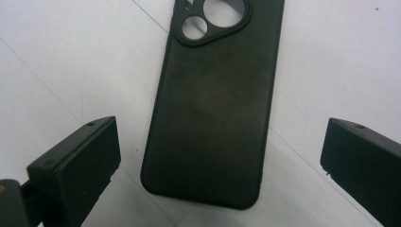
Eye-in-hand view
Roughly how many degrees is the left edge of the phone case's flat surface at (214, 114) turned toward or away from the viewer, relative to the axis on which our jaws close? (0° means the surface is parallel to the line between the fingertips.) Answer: 1 degree away.
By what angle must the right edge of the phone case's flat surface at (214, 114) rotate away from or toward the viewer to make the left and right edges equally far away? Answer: Turn it 3 degrees toward the viewer.
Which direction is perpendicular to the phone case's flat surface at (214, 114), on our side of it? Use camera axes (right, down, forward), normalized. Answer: [-0.01, -0.11, -0.99]
